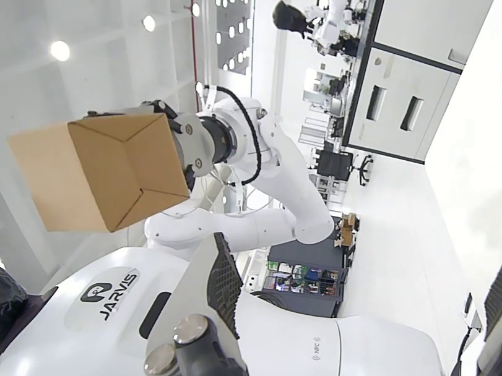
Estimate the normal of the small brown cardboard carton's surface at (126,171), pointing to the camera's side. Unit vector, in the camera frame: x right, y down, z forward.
[0.81, -0.02, -0.59]

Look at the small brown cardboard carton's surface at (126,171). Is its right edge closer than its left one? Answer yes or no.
No.

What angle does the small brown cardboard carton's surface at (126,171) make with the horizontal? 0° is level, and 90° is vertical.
29 degrees.

